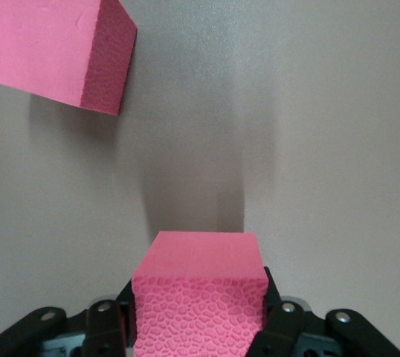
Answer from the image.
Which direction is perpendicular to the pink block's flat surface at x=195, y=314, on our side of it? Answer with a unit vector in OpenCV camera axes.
x=-0.04, y=0.14, z=-0.99
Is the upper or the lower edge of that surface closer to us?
upper
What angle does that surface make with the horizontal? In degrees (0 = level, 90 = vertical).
1 deg
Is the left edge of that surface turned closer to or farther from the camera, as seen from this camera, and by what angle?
3 deg farther
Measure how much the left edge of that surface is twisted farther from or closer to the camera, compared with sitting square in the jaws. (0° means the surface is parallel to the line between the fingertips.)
2 deg closer
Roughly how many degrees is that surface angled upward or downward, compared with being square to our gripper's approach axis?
4 deg down
